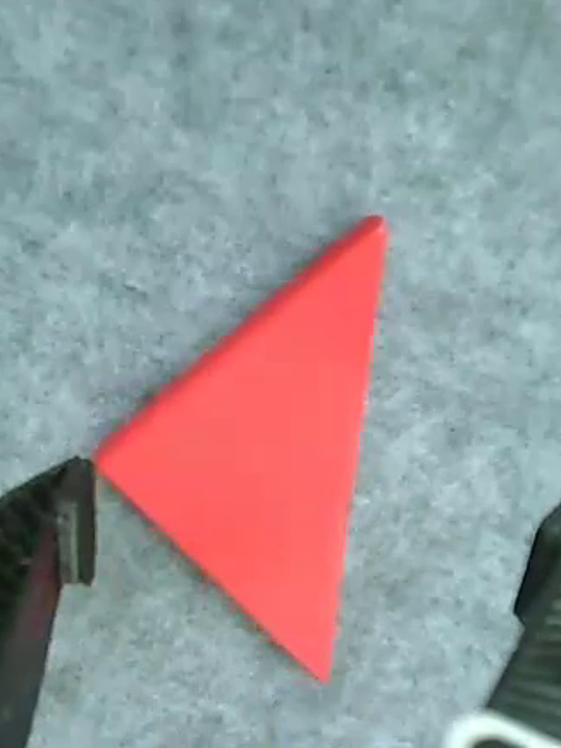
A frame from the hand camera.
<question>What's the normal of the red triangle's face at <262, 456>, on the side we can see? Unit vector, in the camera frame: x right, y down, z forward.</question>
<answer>(0.18, 0.32, -0.93)</answer>
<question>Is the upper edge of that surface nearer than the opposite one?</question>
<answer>Yes</answer>
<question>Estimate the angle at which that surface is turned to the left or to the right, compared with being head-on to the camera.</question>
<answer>Right by 10°</answer>
